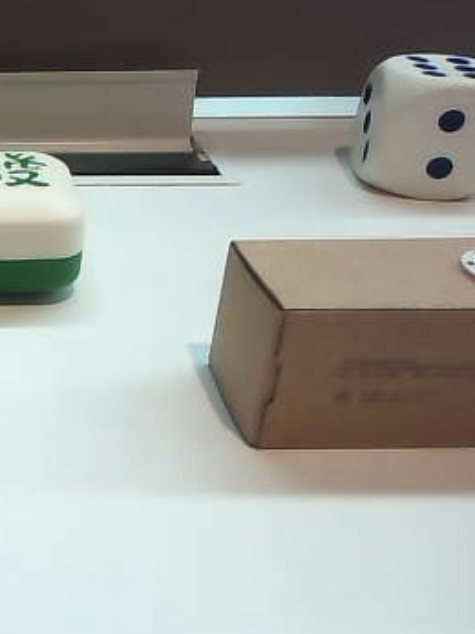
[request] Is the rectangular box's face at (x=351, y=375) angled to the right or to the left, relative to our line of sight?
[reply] right
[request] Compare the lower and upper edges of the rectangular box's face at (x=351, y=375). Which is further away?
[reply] lower
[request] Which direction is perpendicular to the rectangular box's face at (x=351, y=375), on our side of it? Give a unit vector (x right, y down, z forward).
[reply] (0.30, 0.47, -0.83)
